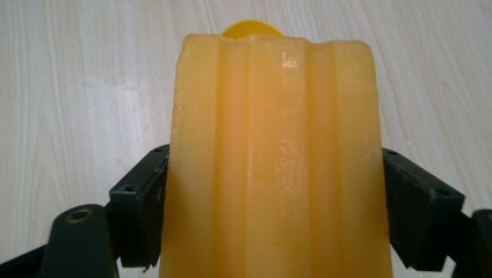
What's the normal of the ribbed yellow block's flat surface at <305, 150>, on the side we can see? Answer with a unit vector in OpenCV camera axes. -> (0.00, -0.17, -0.98)
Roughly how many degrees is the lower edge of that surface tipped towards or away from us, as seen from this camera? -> Towards by 8 degrees
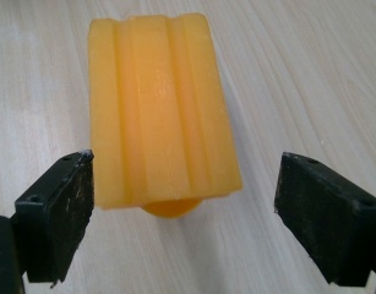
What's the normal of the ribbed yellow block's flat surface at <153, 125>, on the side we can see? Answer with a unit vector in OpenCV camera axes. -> (0.12, -0.31, -0.94)
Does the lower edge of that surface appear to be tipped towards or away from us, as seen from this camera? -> Towards
